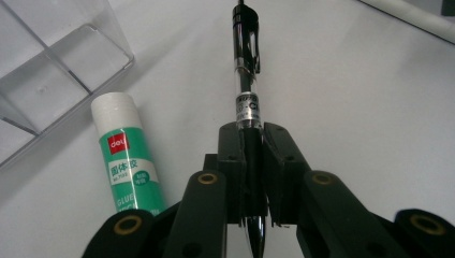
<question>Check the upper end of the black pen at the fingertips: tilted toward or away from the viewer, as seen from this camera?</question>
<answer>Away.</answer>
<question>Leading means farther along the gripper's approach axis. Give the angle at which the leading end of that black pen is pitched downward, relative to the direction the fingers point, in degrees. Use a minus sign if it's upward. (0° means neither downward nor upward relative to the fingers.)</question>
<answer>-49</answer>
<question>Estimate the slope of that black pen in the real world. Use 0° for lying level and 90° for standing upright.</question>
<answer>2°.</answer>
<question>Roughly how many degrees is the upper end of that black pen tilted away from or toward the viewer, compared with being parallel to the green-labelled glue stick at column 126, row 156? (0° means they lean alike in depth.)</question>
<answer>Away by 7°.</answer>
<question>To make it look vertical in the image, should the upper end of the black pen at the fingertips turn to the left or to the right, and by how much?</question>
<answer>Turn it right by 4°.</answer>
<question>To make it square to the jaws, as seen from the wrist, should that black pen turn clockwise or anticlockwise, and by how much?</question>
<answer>Turn it clockwise by 2°.</answer>
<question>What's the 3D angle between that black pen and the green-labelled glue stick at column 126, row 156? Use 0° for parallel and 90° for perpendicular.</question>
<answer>22°.</answer>
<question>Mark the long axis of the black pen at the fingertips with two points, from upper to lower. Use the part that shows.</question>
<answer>column 241, row 0 and column 259, row 257</answer>
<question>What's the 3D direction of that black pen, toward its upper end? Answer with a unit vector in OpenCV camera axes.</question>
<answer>(-0.02, -0.92, 0.40)</answer>
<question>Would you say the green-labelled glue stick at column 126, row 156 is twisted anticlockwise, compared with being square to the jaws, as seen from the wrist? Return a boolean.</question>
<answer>True</answer>
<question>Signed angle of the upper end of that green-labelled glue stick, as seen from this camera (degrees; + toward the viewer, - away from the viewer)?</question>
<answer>-23</answer>
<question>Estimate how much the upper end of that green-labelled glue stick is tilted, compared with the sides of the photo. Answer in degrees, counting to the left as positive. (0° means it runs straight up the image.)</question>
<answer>15</answer>
